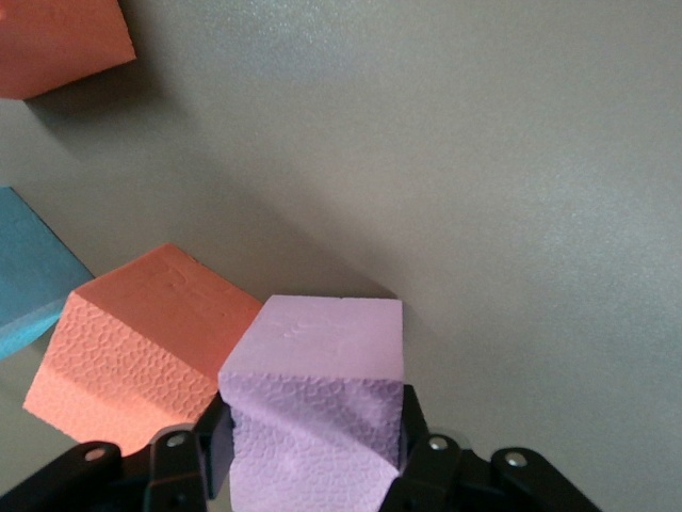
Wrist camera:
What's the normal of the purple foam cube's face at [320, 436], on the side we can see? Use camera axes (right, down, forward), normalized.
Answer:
(-0.11, 0.27, -0.96)
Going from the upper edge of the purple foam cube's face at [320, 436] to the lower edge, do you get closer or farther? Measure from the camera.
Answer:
Farther
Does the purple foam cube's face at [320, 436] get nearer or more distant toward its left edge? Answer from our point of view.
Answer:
More distant
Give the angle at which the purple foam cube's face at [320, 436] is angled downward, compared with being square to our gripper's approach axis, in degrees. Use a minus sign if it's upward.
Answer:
11
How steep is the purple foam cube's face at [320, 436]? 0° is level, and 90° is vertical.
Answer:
2°
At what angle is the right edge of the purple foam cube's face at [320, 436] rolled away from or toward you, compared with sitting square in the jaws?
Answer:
Toward by 6°
